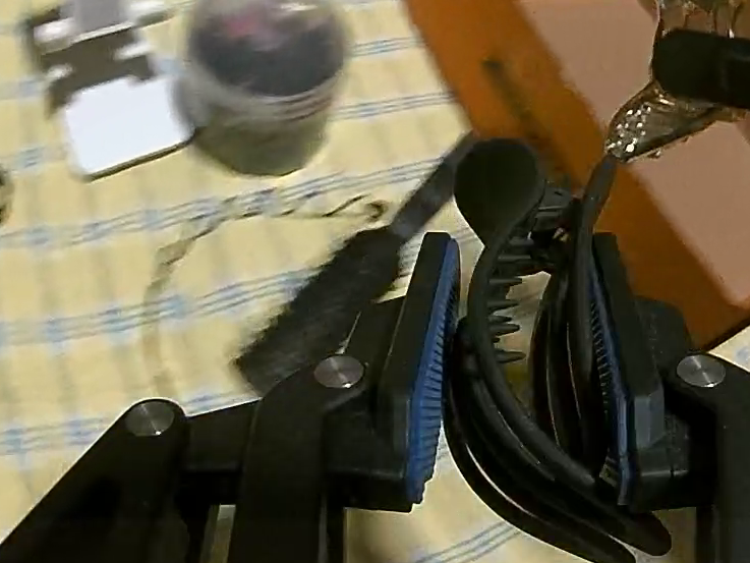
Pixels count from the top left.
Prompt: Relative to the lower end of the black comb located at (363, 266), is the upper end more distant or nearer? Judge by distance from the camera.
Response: more distant

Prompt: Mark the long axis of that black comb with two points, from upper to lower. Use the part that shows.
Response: (480, 145) and (248, 386)

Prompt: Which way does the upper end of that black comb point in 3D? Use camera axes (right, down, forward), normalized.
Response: (0.60, -0.65, 0.47)

